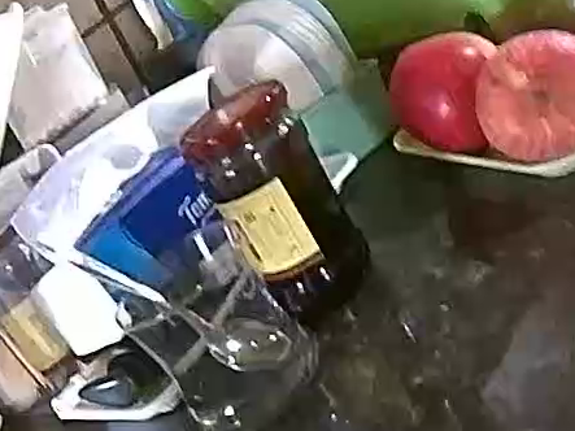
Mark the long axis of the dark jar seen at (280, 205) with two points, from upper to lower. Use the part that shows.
(223, 100) and (339, 310)
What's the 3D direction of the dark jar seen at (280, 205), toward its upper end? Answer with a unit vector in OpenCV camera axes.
[-0.49, -0.83, -0.25]
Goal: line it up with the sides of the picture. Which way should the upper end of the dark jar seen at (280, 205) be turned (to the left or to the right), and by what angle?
Turn it to the right by 29°.
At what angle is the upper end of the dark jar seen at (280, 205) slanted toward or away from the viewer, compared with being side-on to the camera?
Toward the viewer by 14°.
